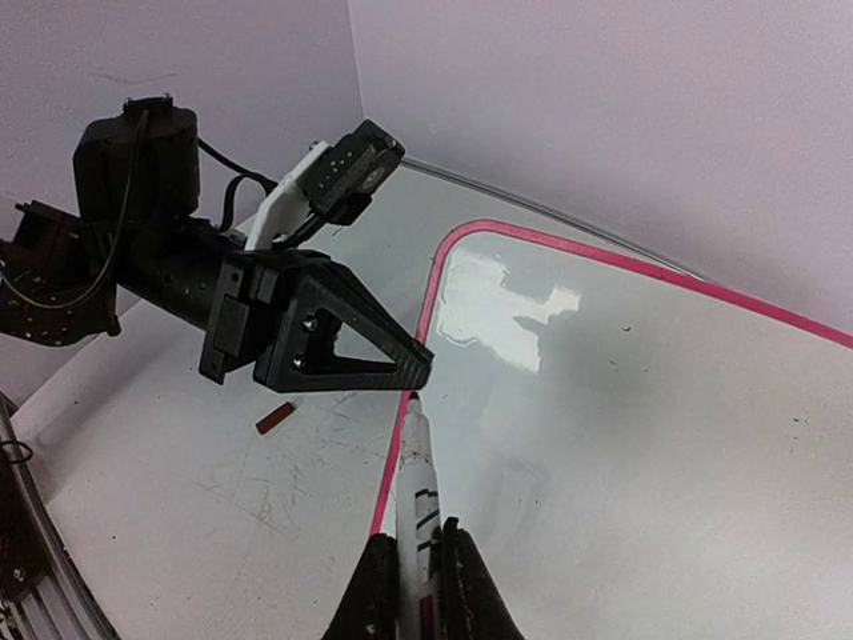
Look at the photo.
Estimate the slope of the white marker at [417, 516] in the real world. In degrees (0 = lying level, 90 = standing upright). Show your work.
Ends: upper [415, 392]; lower [420, 639]
Axis, lower to upper (right, down, forward): x=-0.03, y=-0.47, z=0.88
Up: x=-0.05, y=-0.66, z=-0.75
Result: 20°
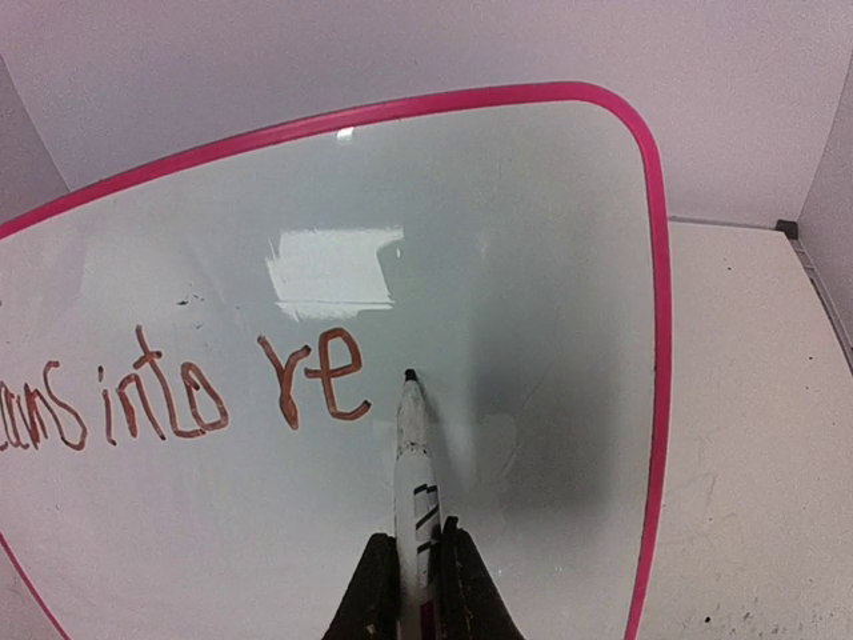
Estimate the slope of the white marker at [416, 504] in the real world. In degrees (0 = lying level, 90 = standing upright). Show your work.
Ends: lower [420, 639]; upper [412, 369]
Axis, upper to lower (right, down, forward): x=0.04, y=0.34, z=-0.94
Up: x=-0.13, y=-0.67, z=-0.73
Result: 27°
